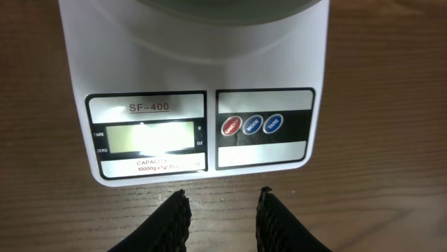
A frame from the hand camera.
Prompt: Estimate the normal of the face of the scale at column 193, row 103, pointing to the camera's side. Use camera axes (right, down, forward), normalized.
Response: (0.20, 0.32, -0.93)

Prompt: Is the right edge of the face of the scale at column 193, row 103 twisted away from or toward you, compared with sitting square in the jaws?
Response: away

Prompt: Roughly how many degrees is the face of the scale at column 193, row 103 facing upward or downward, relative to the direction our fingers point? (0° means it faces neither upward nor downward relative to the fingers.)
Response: 7 degrees up

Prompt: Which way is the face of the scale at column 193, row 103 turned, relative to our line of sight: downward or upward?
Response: down

